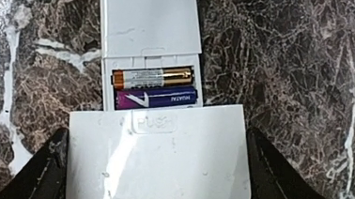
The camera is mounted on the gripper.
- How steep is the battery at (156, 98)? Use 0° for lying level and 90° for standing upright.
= 1 degree
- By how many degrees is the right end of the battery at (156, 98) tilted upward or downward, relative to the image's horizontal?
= 4 degrees up
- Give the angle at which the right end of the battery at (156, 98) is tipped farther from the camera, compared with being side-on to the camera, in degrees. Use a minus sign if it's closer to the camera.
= 11
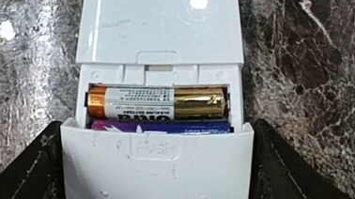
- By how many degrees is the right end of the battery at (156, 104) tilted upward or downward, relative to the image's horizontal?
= 1 degree down
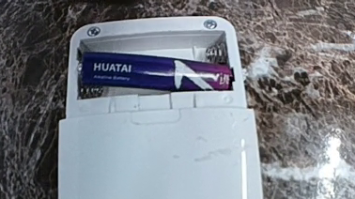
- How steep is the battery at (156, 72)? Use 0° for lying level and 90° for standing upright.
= 4 degrees
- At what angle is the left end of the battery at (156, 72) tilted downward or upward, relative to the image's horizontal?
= 5 degrees up
